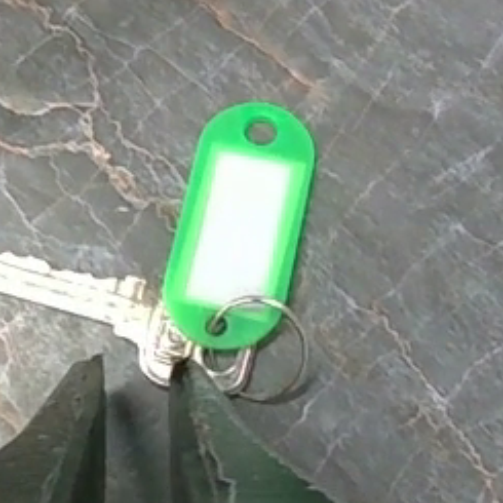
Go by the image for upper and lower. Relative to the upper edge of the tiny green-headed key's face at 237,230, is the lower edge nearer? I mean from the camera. Yes
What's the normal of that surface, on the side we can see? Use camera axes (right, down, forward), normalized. (0.05, -0.33, -0.94)
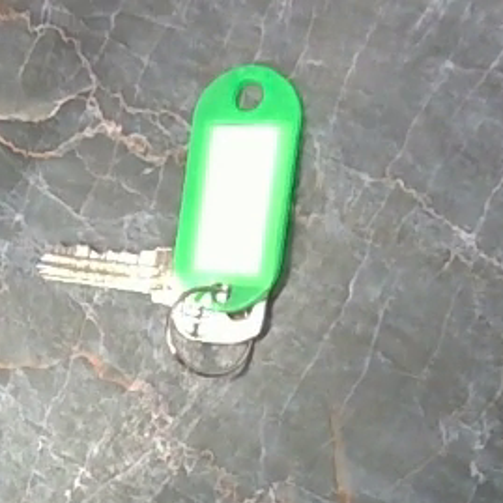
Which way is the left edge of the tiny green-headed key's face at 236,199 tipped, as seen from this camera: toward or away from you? Away from me
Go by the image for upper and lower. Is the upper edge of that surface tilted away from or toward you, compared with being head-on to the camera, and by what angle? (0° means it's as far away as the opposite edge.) Away from me by 16°
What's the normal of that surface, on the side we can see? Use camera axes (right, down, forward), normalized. (-0.26, -0.22, -0.94)
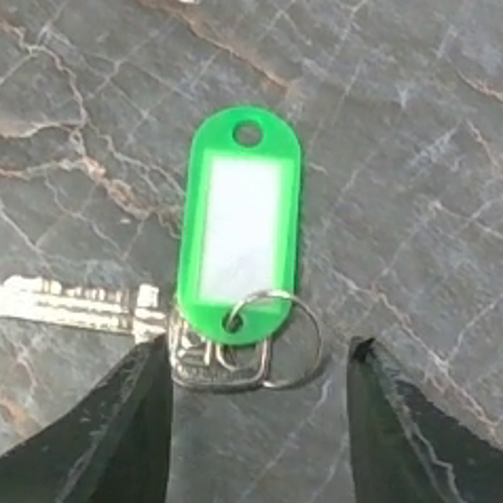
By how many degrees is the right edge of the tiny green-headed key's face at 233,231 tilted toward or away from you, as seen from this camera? Away from me by 4°
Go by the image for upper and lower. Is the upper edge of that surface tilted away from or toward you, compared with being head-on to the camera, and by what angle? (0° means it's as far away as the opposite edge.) Away from me by 20°
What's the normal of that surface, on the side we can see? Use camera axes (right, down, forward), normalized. (0.09, -0.31, -0.95)
